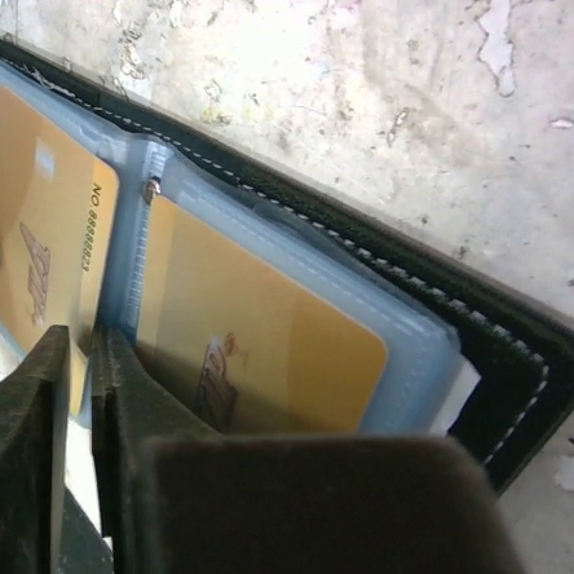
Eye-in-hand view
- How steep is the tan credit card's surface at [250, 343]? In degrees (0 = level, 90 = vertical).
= 2 degrees
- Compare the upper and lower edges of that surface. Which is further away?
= lower
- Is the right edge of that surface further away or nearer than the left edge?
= nearer
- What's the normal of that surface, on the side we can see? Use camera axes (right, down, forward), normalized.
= [-0.59, 0.26, -0.77]
